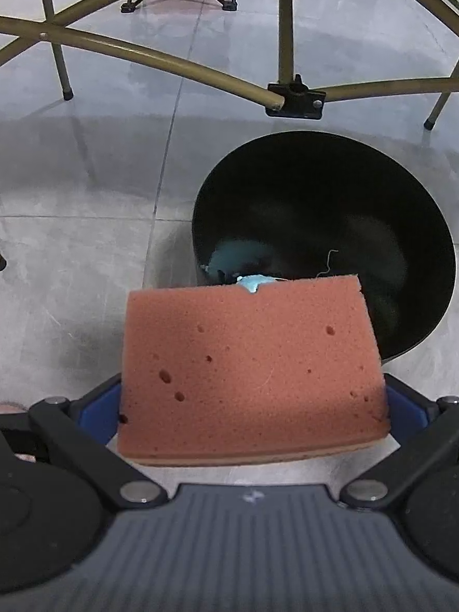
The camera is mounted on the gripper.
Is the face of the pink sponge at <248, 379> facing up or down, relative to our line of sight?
Up.
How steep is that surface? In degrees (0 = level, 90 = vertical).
7°.
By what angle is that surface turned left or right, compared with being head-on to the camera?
0°.
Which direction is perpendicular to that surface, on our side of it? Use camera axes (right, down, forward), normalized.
x=-0.04, y=-0.46, z=-0.89
